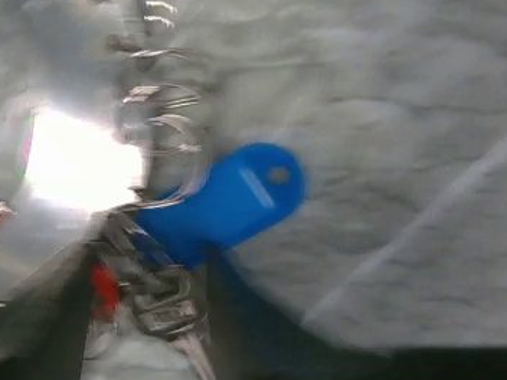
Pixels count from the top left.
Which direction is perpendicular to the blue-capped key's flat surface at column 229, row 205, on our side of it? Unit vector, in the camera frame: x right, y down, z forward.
x=-0.05, y=0.33, z=-0.94
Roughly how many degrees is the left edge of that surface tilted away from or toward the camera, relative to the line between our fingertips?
10° away from the camera.
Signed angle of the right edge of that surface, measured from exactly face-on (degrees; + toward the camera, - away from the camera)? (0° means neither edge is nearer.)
5
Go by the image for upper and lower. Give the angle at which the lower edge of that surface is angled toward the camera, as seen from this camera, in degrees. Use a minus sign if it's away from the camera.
-21
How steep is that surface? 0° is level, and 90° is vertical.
2°.
